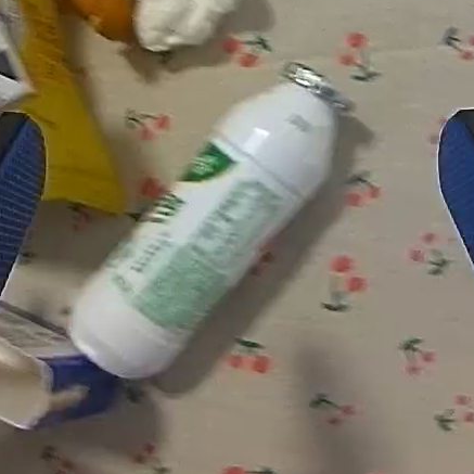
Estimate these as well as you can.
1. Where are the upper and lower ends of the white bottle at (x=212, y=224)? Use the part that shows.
(x=327, y=82) and (x=91, y=360)
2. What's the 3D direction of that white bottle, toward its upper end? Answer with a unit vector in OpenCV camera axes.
(0.63, -0.77, -0.07)
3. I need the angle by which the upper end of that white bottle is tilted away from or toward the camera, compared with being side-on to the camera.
5 degrees toward the camera.
